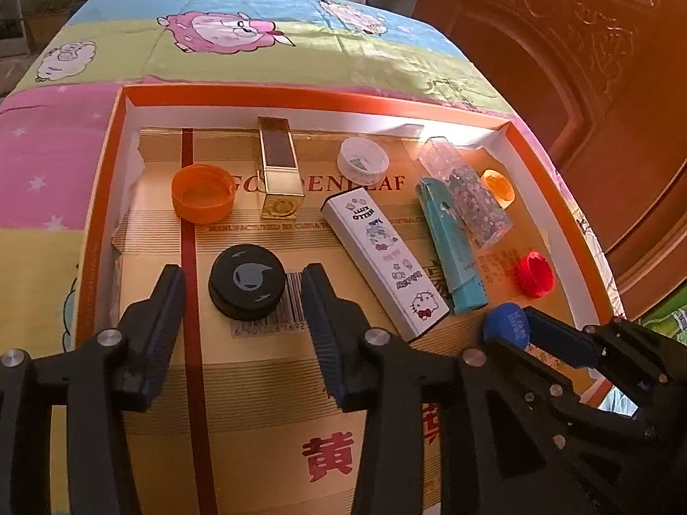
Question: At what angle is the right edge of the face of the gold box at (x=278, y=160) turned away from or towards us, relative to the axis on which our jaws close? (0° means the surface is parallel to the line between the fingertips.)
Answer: 6° away

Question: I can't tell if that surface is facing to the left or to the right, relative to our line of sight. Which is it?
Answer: right

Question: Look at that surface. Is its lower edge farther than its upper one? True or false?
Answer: false

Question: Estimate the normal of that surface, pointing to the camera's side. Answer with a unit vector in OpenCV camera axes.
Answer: (0.34, -0.51, -0.79)

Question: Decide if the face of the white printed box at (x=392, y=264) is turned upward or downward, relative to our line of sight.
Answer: up

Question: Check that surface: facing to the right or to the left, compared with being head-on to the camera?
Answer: right

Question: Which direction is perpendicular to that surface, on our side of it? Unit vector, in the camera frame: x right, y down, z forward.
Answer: (0.36, -0.47, -0.81)

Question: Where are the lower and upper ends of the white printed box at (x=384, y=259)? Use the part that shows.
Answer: (x=429, y=329) and (x=336, y=191)

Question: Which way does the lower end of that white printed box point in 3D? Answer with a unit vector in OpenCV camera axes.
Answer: (0.53, 0.81, -0.23)

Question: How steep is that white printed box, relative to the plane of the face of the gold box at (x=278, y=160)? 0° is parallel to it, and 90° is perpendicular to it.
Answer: 3°

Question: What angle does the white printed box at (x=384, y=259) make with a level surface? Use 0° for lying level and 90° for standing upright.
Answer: 1°

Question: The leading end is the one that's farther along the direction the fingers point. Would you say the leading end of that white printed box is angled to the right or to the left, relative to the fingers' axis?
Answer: left

